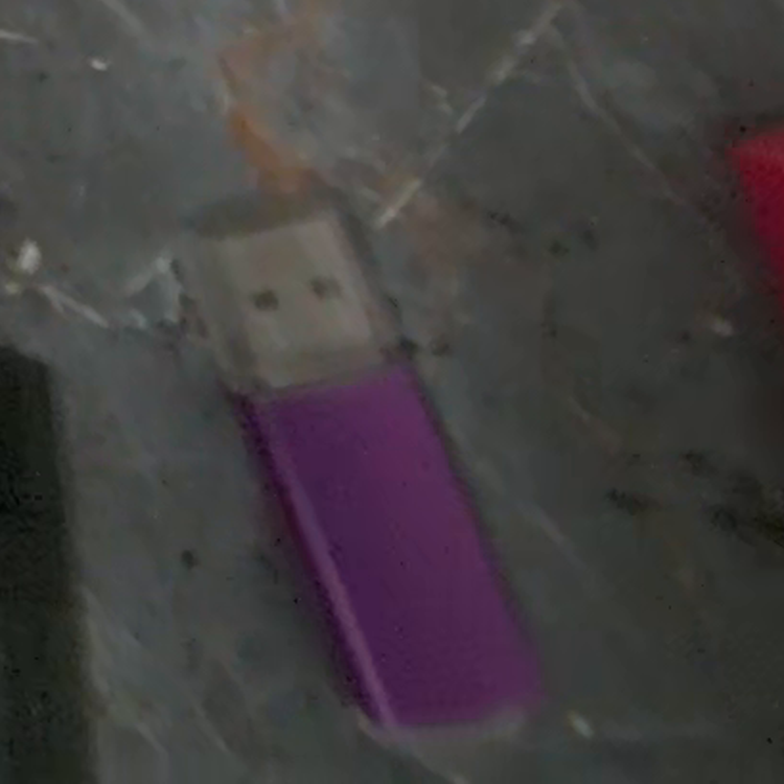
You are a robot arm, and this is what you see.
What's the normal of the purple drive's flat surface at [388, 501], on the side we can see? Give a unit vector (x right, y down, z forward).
x=0.45, y=0.23, z=-0.86
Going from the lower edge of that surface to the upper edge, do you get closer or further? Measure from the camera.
Closer
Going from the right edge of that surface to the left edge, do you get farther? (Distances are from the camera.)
Nope
